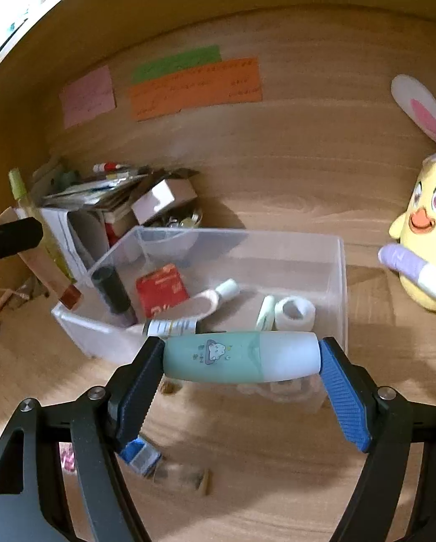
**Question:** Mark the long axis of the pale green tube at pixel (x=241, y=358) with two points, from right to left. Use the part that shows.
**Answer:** (x=320, y=354) and (x=163, y=357)

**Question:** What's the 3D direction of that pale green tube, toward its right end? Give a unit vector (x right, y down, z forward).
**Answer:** x=0.99, y=-0.03, z=-0.11

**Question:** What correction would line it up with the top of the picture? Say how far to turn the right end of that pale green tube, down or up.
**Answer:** Turn it 1 deg down.

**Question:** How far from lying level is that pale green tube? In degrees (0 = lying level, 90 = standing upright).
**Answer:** 4 deg.

